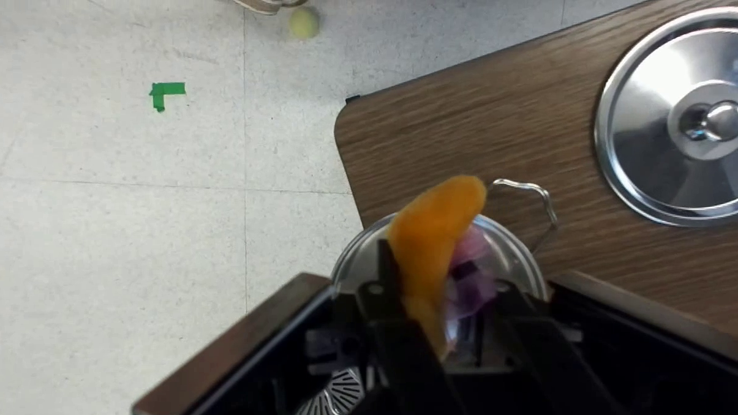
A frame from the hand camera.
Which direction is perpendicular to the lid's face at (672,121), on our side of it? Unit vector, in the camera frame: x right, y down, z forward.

x=-0.05, y=0.12, z=-0.99

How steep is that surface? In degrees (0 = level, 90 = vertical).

0 degrees

